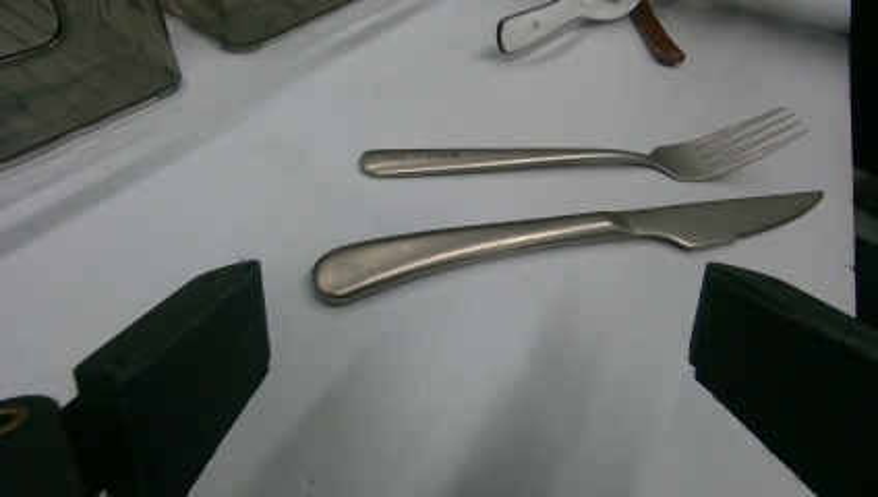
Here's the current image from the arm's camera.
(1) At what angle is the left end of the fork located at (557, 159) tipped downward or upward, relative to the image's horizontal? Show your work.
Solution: Ends: left (360, 162); right (803, 157)
Result: 1 degree downward.
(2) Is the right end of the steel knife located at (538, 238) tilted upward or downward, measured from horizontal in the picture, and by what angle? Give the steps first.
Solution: Ends: right (823, 205); left (311, 265)
Result: 7 degrees upward.
